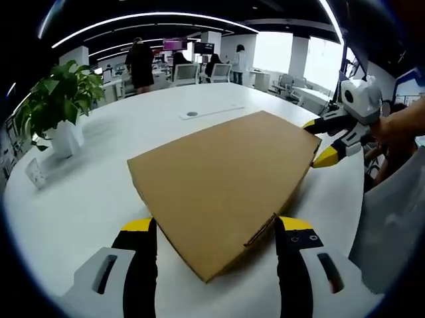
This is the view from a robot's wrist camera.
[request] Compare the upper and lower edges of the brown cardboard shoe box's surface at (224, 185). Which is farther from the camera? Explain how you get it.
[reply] Normal (right, down, forward): x=0.06, y=-0.75, z=-0.66
Result: The upper edge.
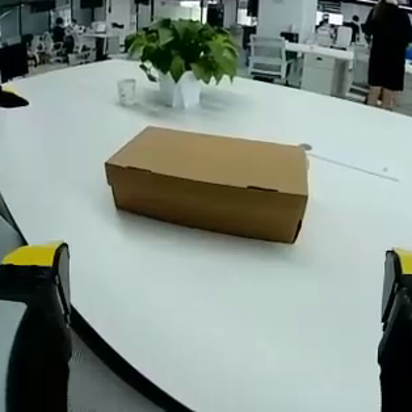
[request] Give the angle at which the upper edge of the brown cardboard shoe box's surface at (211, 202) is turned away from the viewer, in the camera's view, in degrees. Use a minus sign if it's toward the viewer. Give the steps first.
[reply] Normal (right, down, forward): x=-0.27, y=0.61, z=-0.74
Result: -39
